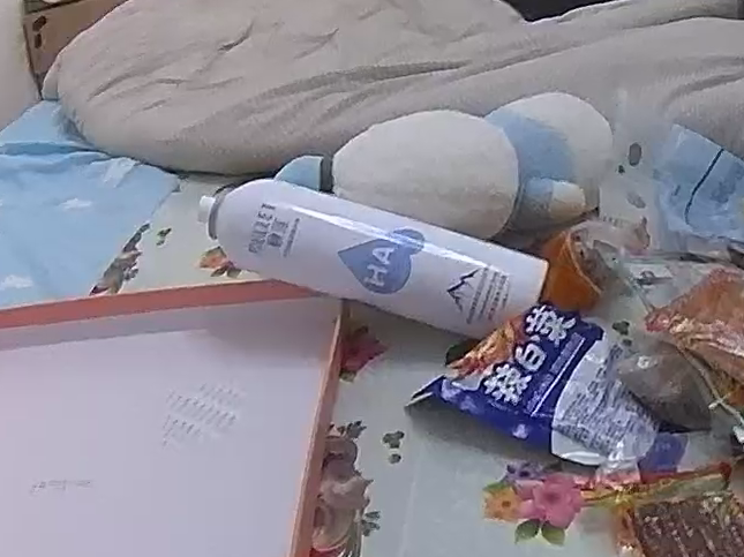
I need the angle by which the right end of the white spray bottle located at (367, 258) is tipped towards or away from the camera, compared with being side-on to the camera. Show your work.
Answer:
Ends: right (537, 310); left (199, 210)
Axis, left to right (right, down, forward): (0.94, 0.29, -0.16)
Result: 10° towards the camera
